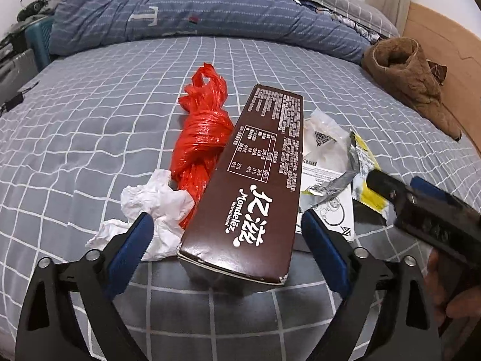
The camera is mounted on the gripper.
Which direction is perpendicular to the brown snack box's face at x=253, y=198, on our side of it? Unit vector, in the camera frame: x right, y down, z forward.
[0.15, -0.57, -0.81]
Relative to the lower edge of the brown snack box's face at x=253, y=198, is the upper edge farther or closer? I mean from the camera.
farther
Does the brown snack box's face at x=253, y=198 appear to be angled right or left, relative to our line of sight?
right
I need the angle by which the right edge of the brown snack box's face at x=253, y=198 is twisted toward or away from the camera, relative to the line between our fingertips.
away by 5°
